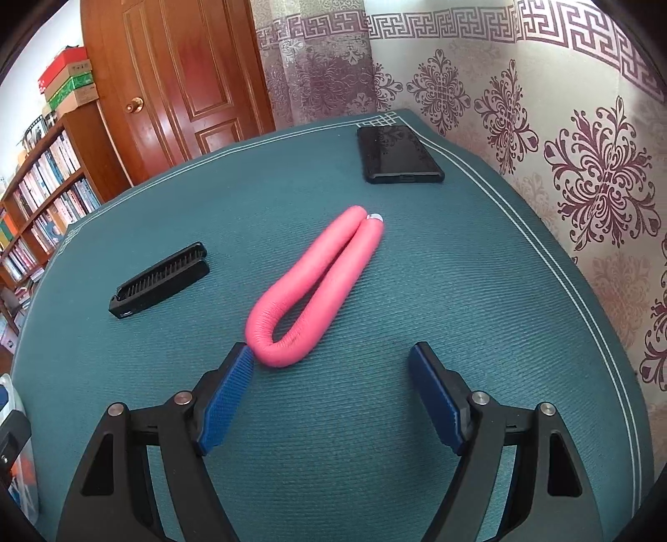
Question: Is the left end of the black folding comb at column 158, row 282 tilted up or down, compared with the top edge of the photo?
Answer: Down.

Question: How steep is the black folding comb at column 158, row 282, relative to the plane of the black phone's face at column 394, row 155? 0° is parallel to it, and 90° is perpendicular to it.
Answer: 1 deg.

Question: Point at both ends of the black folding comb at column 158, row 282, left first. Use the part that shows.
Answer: column 109, row 311 and column 209, row 255

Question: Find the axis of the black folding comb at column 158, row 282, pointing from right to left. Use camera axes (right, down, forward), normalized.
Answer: (-0.88, 0.41, -0.22)

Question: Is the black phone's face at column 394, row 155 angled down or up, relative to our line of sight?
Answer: Up.

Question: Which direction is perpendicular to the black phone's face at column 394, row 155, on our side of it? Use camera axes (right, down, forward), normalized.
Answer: (-0.13, -0.65, -0.75)

